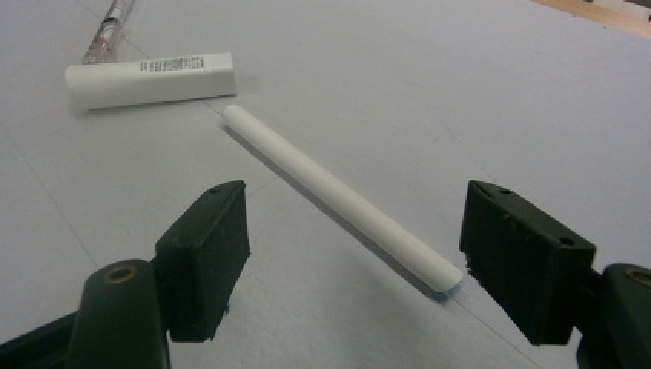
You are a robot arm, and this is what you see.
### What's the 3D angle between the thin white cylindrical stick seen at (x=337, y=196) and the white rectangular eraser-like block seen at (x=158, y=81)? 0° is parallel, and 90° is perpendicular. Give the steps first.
Ends: right (x=455, y=286); left (x=224, y=109)
Axis, left to right (right, down, forward): [0.72, 0.55, -0.41]
Other ends: right (x=234, y=72); left (x=68, y=91)
Other axis, left to right: [0.96, -0.18, 0.20]
Result: 59 deg

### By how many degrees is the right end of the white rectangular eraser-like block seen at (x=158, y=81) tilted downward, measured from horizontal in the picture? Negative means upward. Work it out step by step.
Ends: right (x=234, y=72); left (x=68, y=91)
Result: -7

